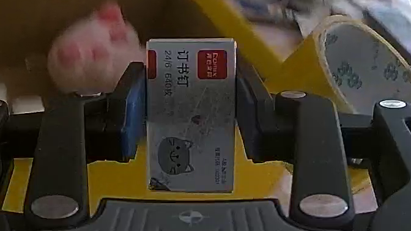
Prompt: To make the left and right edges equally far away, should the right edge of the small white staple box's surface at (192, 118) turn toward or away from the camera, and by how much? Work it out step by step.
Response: Normal (right, down, forward): [0.00, 0.28, -0.96]
Result: turn it away from the camera by 2°

